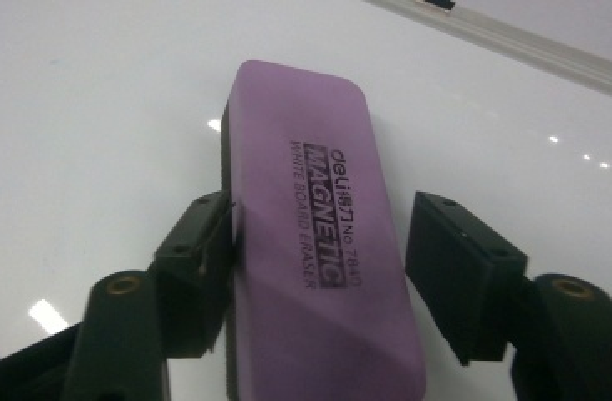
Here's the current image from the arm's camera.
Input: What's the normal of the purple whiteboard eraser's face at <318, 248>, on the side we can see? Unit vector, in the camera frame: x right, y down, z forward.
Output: (0.22, -0.47, -0.85)
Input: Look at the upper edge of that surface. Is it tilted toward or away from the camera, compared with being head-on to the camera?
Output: away from the camera
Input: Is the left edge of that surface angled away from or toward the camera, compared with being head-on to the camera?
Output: toward the camera
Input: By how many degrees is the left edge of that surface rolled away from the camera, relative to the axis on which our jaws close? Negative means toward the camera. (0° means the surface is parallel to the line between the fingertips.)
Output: -9
